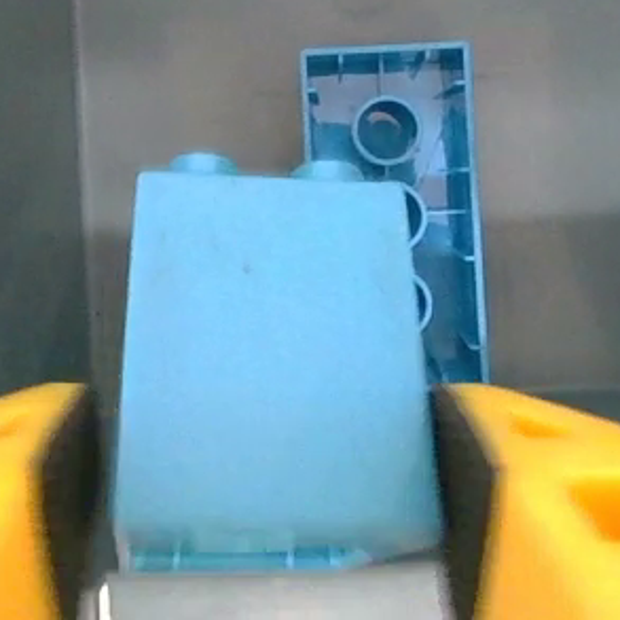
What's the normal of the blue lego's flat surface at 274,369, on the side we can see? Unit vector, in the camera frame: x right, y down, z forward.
x=0.11, y=-0.31, z=-0.94
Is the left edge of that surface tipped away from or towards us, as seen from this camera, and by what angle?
Towards us by 4 degrees.
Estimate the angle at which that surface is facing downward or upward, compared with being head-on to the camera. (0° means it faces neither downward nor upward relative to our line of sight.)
Upward by 14 degrees.
